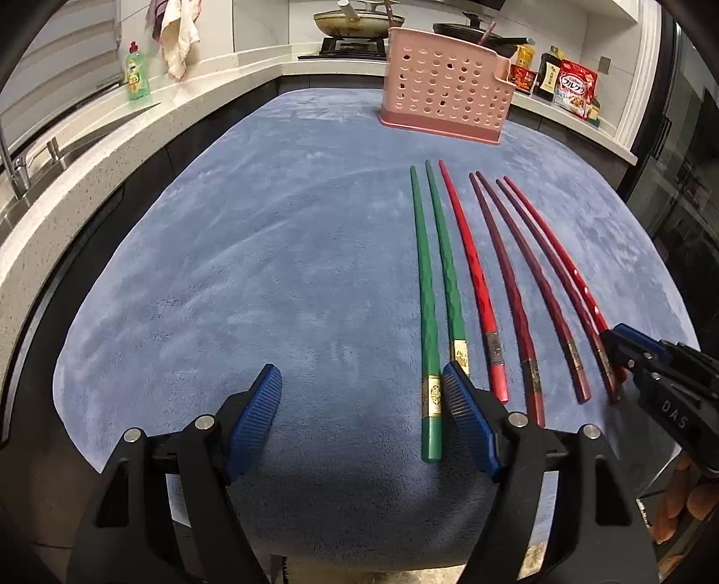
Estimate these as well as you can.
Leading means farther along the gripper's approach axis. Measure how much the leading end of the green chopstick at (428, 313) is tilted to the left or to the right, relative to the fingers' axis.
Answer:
6° right
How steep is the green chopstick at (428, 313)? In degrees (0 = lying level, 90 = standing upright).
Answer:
0°
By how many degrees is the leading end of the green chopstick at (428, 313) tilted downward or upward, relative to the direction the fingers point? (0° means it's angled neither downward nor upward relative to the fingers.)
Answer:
37° up
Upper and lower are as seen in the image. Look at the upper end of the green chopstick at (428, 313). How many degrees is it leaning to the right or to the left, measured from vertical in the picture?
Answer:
4° left
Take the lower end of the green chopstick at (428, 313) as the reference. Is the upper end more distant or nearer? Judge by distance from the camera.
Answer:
more distant
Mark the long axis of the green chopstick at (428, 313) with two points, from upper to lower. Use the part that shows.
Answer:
(412, 165) and (431, 461)
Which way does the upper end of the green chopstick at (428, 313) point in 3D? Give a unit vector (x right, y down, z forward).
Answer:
(0.09, -0.79, 0.61)
